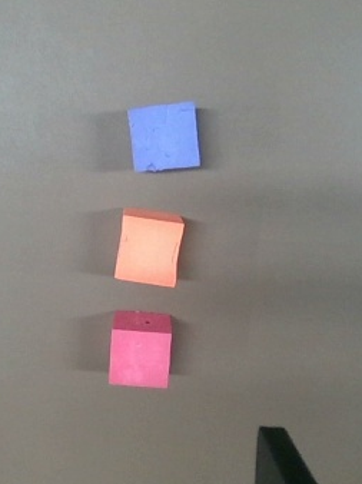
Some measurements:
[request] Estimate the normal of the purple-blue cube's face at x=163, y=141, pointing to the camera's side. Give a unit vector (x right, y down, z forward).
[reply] x=0.09, y=0.20, z=-0.98
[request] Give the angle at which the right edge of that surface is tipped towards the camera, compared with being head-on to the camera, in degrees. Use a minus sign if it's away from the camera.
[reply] -4
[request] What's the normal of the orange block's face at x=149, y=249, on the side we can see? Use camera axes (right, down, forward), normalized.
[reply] x=0.06, y=0.18, z=-0.98
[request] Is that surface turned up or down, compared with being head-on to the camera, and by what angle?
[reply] 11° down.
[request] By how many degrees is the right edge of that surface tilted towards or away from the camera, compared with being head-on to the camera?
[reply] 0°.
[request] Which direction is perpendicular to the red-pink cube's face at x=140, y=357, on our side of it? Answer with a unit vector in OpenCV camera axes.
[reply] x=0.06, y=0.17, z=-0.98
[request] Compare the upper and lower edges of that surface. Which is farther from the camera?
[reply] Lower.
